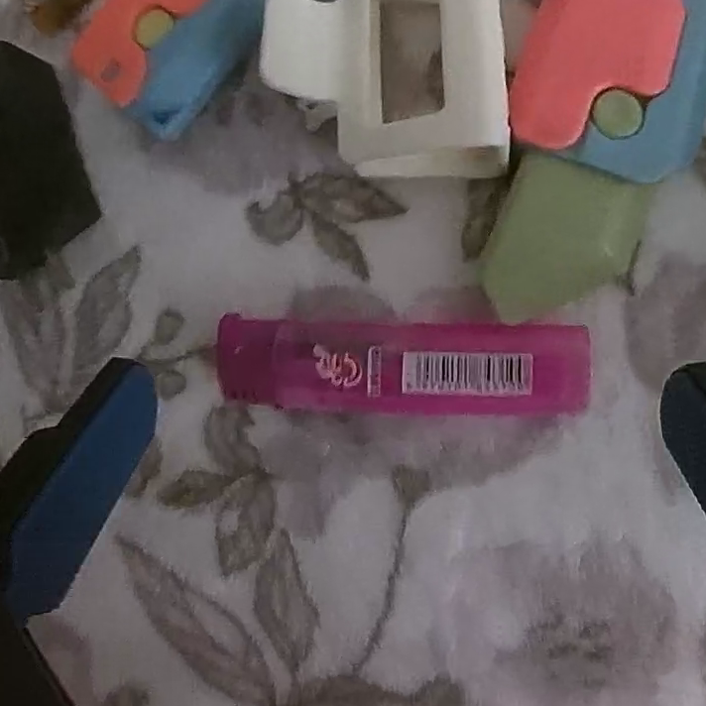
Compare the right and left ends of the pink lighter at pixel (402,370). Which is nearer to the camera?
the right end
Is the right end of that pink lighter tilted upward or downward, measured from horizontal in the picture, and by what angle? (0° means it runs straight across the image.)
1 deg downward
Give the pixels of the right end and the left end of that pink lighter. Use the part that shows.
(590,369) and (215,360)
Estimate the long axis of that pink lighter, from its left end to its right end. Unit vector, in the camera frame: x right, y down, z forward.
(0.98, 0.03, -0.22)
